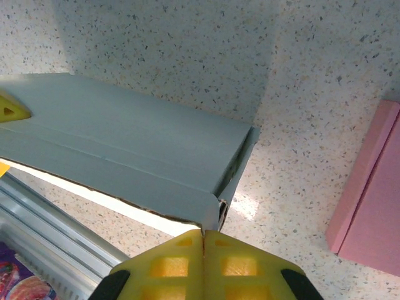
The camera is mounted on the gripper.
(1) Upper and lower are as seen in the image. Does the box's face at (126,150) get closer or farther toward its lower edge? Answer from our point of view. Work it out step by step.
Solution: Normal (right, down, forward): x=0.18, y=-0.88, z=-0.44
Result: Closer.
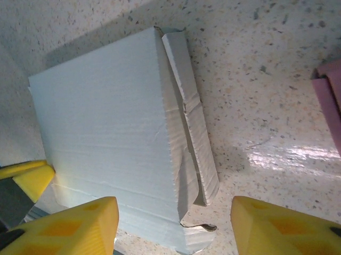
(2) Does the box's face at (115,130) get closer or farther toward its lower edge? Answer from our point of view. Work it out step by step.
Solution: Normal (right, down, forward): x=-0.57, y=0.21, z=-0.79
Result: Farther.
